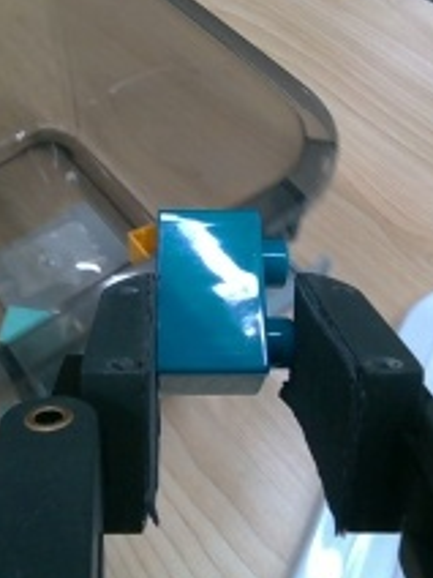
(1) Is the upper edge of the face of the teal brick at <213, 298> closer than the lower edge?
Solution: no
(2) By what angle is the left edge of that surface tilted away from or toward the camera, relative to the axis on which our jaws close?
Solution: away from the camera by 3°
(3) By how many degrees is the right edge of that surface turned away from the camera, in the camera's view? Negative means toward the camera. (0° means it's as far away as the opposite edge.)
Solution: 1
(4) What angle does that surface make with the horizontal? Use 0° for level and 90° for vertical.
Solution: 5°
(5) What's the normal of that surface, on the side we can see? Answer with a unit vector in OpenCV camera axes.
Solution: (0.01, -0.47, -0.89)
